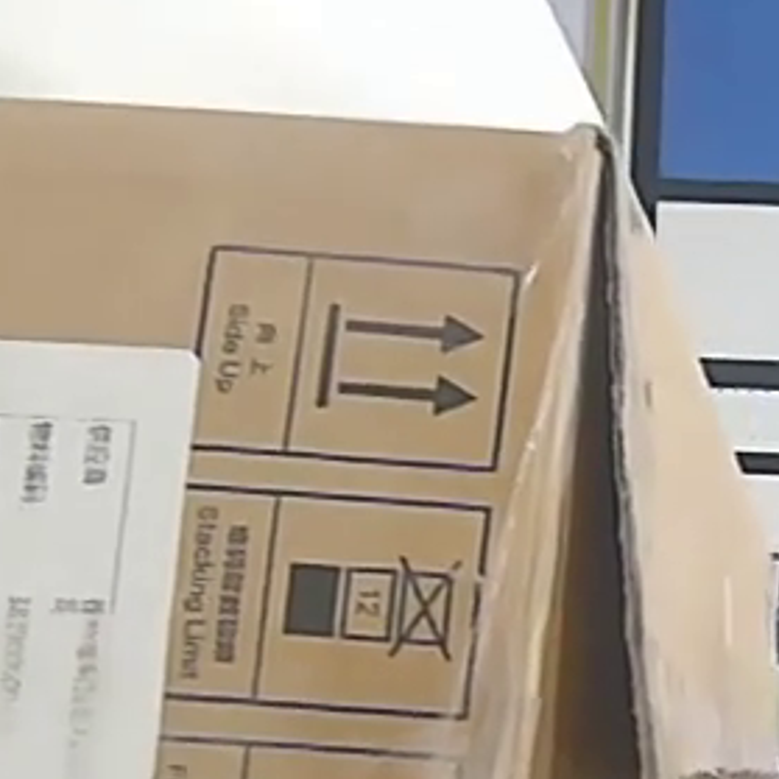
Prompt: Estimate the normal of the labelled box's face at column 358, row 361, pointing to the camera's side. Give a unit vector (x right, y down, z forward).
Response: x=-0.33, y=-0.29, z=-0.90

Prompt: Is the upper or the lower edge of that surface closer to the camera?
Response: Lower

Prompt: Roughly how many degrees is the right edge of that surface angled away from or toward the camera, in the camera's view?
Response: Toward by 22°

